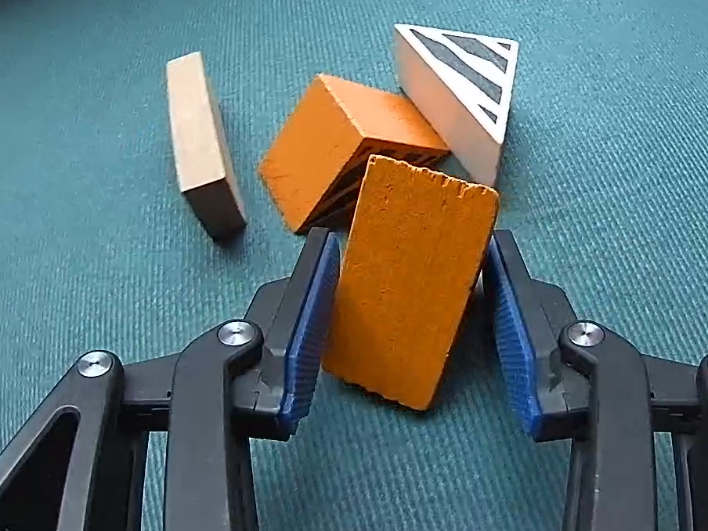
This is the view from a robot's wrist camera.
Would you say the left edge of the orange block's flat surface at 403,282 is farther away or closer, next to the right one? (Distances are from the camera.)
Farther away

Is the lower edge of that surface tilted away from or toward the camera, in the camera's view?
Away

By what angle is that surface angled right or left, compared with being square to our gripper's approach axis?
Left by 13°

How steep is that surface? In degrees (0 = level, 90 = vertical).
41°

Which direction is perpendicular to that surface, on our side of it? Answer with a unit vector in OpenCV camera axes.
[-0.32, 0.30, -0.90]

